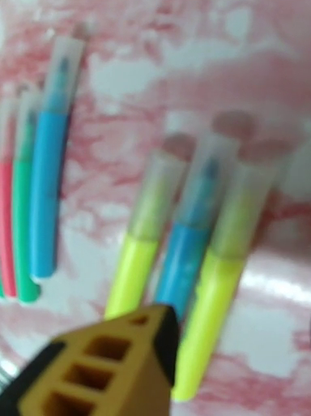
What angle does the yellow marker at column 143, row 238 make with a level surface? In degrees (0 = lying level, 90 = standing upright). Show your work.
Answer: Ends: upper column 171, row 153; lower column 119, row 323
Axis, lower to upper (right, down, forward): [0.31, -0.91, -0.27]
Up: [-0.49, 0.25, -0.83]
Result: 9 deg
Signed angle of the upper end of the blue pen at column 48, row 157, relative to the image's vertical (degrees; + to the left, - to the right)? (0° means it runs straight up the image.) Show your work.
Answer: Ends: upper column 71, row 37; lower column 43, row 280
Result: -7
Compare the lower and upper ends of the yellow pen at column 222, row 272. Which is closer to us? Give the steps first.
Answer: Ends: upper column 266, row 137; lower column 178, row 401
Axis, lower to upper (right, down, forward): [0.26, -0.93, -0.27]
Result: Upper
